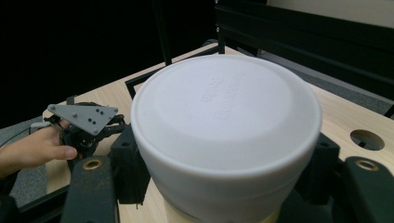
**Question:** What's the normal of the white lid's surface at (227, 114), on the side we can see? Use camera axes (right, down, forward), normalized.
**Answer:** x=-0.03, y=-0.72, z=-0.69

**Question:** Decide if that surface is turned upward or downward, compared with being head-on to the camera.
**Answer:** up

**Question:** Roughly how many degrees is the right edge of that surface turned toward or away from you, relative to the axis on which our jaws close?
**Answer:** 2° toward

